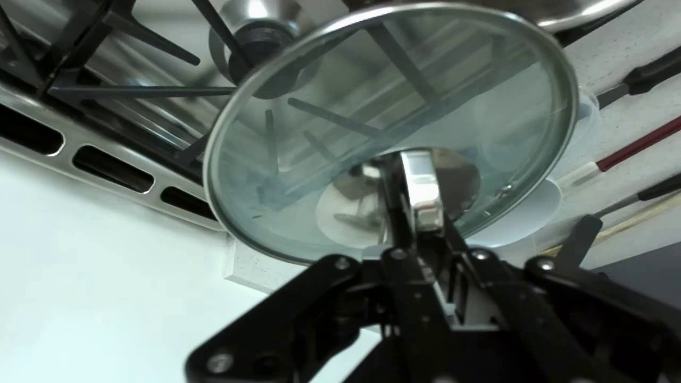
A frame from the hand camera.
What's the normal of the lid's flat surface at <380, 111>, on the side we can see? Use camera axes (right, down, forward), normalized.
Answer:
x=0.20, y=0.72, z=-0.67
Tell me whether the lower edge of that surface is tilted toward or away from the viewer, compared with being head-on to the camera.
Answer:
away from the viewer
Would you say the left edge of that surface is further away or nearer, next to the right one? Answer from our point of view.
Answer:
nearer
